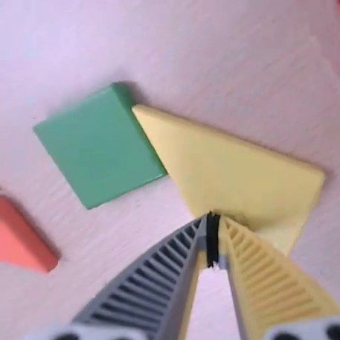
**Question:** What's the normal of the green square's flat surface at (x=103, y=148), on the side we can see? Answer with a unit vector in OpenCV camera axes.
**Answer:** x=-0.26, y=0.39, z=-0.88

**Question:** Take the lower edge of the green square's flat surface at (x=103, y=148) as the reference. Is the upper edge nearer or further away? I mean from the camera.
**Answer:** nearer

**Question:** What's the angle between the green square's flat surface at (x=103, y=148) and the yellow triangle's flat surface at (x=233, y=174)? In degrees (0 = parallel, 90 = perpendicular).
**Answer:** 1 degree

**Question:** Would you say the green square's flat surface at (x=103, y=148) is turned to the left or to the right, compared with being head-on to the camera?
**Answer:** left

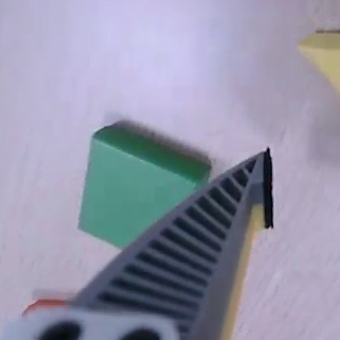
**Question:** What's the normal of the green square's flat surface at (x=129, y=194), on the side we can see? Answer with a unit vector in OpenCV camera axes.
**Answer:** x=-0.51, y=0.44, z=-0.74

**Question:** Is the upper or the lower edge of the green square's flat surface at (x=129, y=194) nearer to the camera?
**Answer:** the upper edge

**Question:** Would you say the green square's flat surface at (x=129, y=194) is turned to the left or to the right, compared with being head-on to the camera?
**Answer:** left

